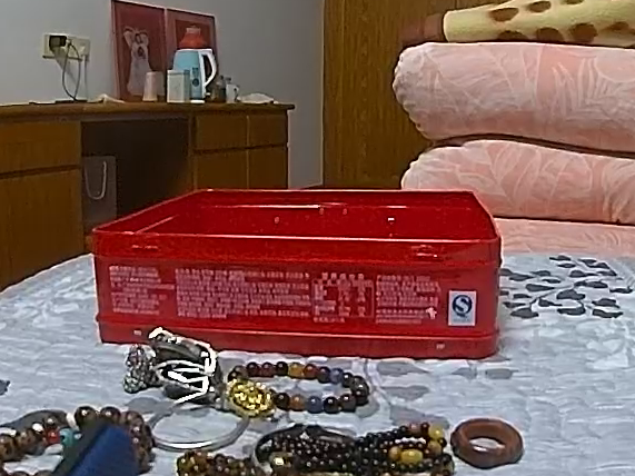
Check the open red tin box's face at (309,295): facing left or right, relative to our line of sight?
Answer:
Left.
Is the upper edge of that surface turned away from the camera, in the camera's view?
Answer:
No.
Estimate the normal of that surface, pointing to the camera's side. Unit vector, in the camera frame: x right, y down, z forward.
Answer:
(-0.15, 0.16, -0.98)
